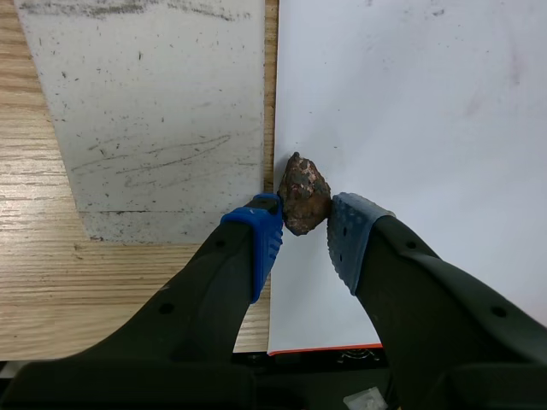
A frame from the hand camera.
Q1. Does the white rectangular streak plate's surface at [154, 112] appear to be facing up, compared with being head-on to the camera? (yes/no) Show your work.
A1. Normal (right, down, forward): x=0.06, y=0.50, z=-0.86
Result: No.

